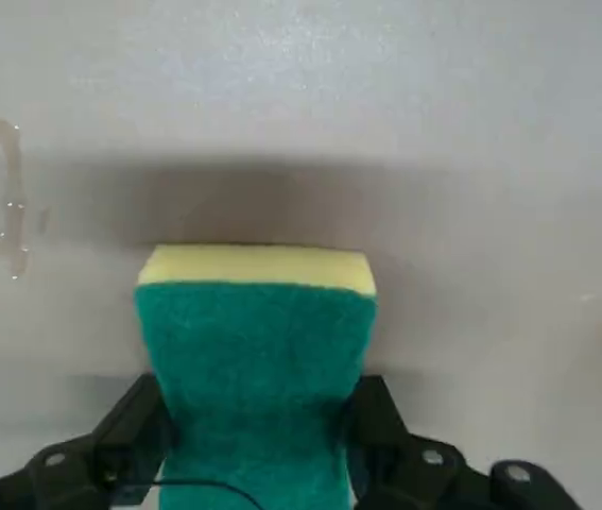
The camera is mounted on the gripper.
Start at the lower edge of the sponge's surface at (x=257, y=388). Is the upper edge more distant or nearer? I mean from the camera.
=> Nearer
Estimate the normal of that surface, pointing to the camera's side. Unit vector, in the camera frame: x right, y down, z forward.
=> (0.07, 0.33, -0.94)
